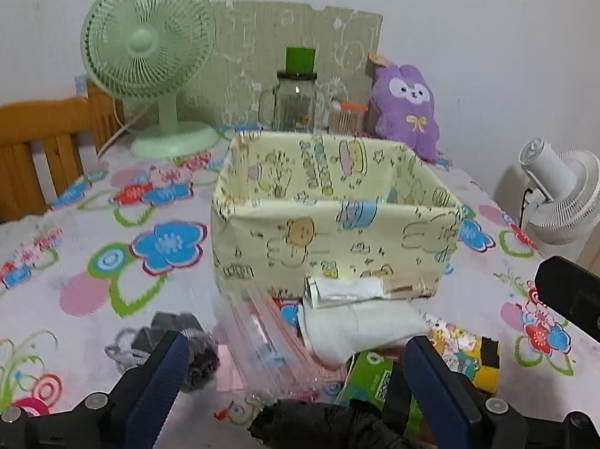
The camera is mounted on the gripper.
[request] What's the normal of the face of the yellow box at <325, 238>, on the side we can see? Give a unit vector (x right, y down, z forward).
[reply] [0.12, 0.57, -0.81]
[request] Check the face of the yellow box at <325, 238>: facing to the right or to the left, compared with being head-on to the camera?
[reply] Right
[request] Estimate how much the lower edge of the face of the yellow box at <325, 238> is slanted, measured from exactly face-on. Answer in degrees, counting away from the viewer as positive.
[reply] 38
